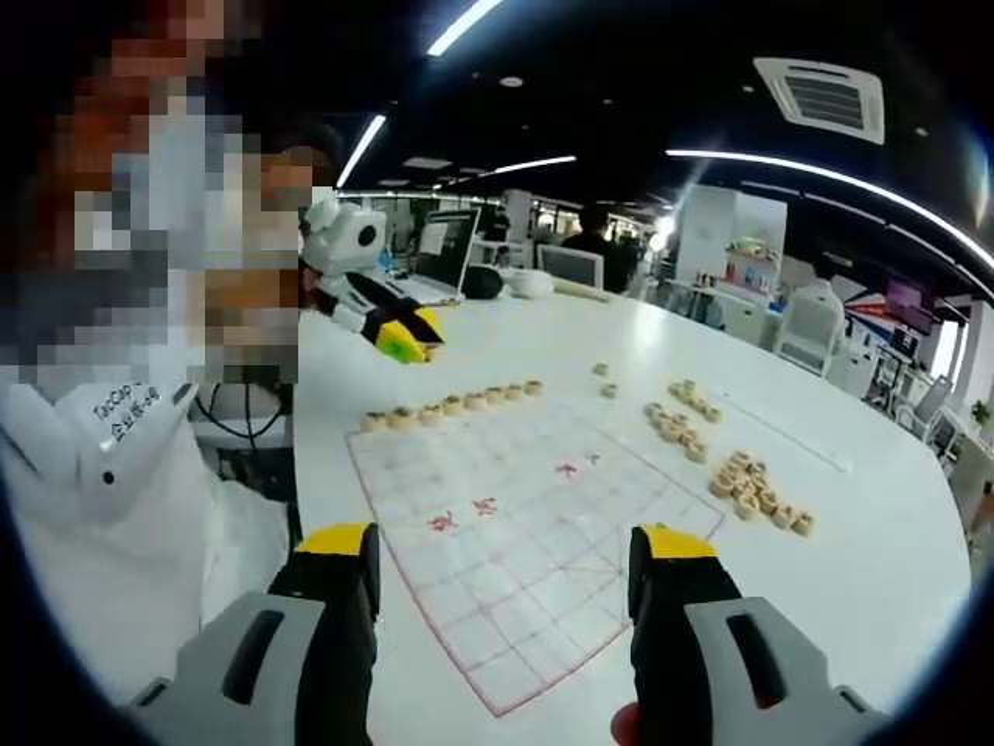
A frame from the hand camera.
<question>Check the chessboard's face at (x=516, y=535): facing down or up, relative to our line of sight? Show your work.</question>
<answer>Normal (right, down, forward): [0.08, -0.91, -0.41]
Result: up</answer>
